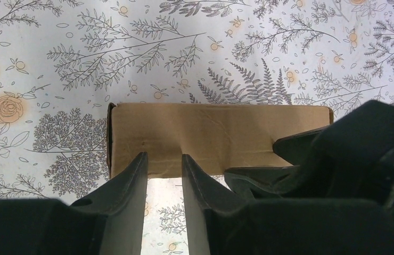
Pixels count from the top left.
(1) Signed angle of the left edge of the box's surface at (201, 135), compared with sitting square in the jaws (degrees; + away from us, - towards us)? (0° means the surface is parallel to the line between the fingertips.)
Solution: -14
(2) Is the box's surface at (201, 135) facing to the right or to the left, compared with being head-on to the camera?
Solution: Right
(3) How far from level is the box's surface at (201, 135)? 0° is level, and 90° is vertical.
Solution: 5°
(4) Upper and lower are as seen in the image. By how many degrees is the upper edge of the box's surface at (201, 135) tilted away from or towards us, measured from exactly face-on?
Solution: 3° away
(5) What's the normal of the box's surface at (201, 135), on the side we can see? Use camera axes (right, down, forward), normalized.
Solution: [0.35, -0.09, -0.93]
